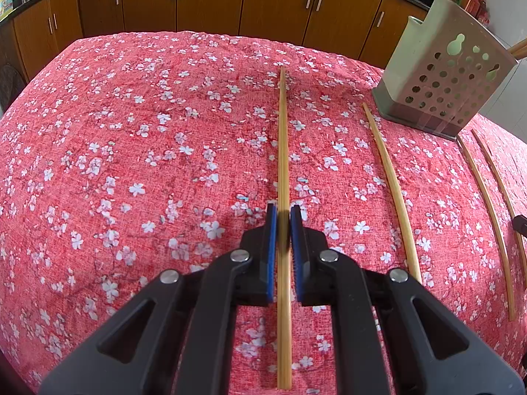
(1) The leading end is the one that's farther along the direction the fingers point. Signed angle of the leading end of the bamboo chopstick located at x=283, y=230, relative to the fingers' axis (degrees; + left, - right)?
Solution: 0
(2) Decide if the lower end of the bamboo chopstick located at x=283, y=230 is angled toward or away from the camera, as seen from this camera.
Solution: toward
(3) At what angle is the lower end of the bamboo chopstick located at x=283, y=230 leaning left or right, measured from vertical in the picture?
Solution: 0 deg
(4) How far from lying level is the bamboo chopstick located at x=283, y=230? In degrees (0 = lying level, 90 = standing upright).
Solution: 0 deg
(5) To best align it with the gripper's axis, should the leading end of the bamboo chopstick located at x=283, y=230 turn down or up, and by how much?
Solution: turn it down by 36 deg
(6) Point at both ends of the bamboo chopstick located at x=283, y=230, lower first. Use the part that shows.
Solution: x=284, y=389 and x=282, y=66
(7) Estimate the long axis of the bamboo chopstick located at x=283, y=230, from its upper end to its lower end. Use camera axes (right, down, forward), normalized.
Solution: (-0.04, 0.88, -0.47)
